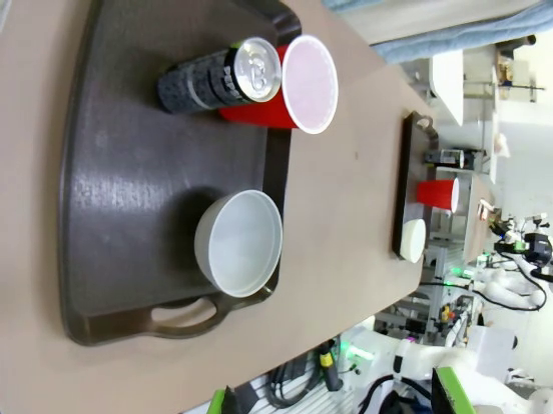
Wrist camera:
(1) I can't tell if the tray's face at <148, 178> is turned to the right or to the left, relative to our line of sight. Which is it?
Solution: right
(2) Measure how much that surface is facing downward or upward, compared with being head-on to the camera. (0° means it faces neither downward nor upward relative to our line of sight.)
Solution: down by 1°
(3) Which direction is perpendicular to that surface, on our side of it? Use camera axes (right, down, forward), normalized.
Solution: (0.79, 0.08, -0.61)
